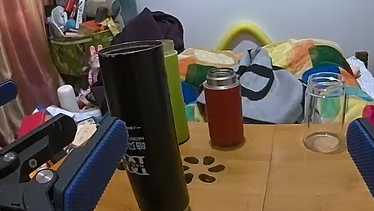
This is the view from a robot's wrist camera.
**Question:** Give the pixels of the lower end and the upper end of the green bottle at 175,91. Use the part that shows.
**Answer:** 184,143 and 168,39

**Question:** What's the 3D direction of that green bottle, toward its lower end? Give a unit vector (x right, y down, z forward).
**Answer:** (0.13, 0.92, 0.38)

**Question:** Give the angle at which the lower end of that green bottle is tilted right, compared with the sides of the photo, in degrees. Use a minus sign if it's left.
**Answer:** 8

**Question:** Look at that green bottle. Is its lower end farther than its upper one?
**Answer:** Yes.

